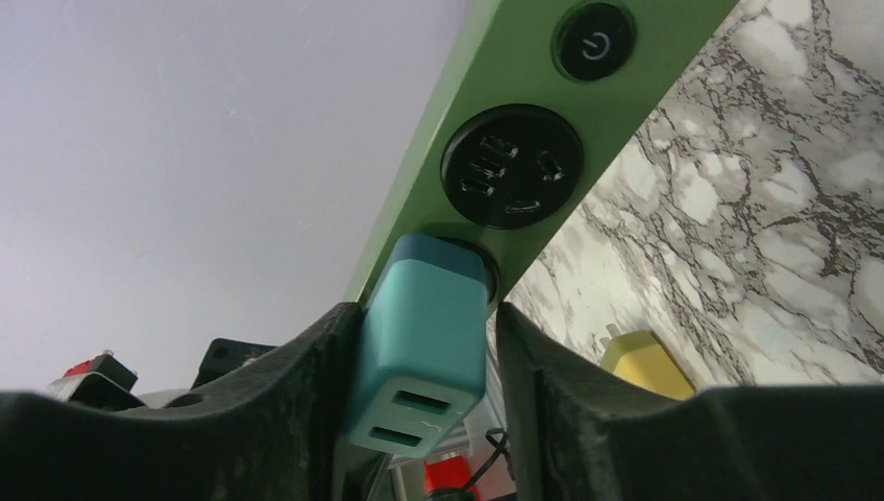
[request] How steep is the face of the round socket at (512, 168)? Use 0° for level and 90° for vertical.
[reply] 71°.
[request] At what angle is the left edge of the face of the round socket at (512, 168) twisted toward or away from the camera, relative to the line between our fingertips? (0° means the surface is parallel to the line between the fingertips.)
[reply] 3° away.
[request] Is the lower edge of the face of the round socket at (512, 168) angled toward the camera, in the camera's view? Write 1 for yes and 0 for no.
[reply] 0
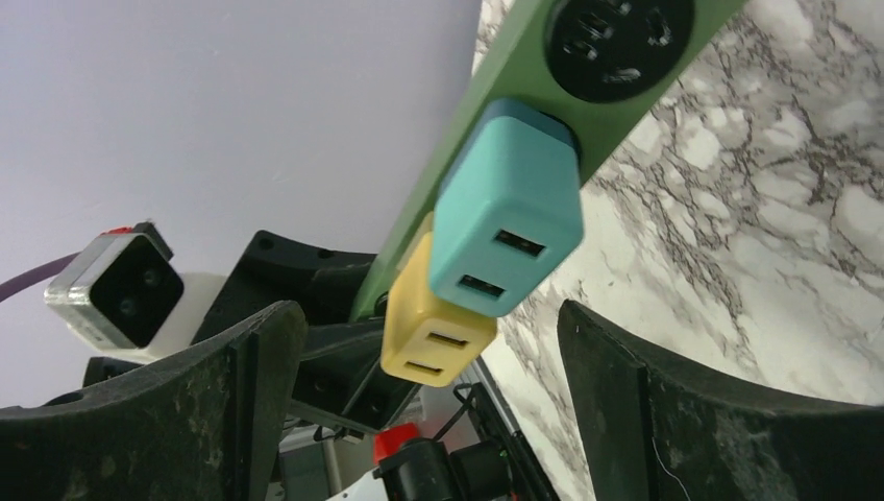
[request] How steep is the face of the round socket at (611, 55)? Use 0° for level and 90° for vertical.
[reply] 61°.
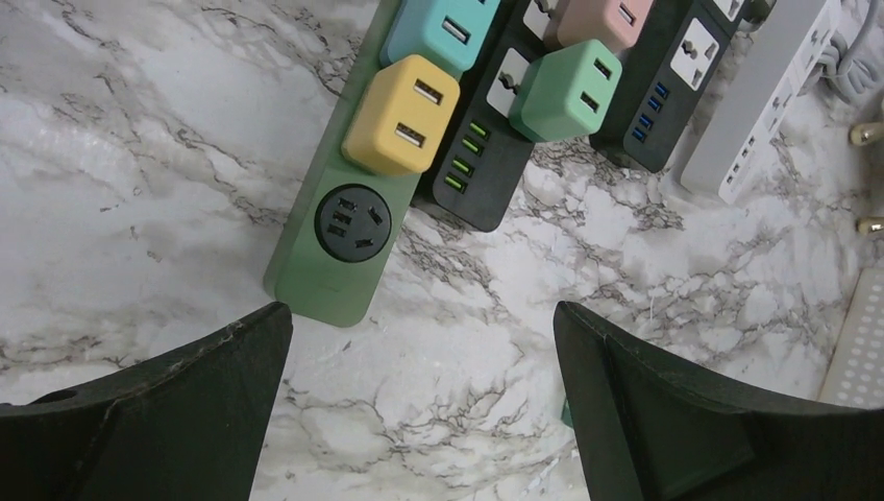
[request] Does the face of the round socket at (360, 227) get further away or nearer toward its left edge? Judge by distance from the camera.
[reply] Nearer.
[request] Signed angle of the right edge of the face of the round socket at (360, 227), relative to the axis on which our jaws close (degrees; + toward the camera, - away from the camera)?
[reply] -30
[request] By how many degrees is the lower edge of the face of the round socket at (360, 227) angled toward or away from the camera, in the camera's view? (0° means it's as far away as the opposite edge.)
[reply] 5° away.
